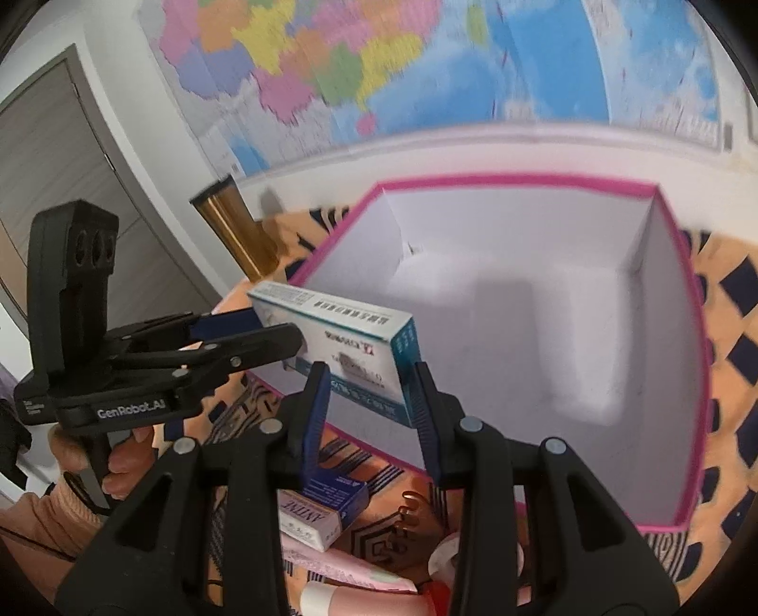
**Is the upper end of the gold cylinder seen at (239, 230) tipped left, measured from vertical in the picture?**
yes

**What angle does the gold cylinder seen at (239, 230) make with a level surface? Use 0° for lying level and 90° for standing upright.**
85 deg

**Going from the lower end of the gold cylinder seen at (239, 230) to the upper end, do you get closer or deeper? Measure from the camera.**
closer

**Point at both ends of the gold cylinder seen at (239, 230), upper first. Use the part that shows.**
(209, 185) and (271, 274)

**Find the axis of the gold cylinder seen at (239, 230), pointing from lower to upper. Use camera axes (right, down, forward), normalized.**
x=-0.30, y=-0.61, z=-0.73

